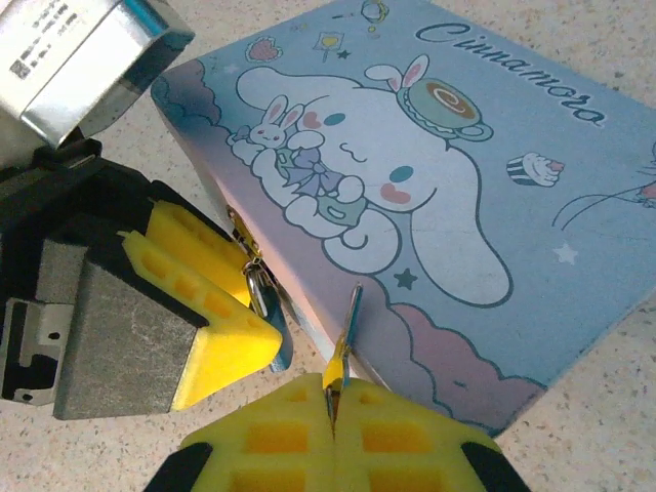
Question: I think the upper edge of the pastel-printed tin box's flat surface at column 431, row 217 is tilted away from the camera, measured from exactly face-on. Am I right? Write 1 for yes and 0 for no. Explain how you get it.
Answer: Normal (right, down, forward): [-0.11, -0.57, -0.82]
Result: 1

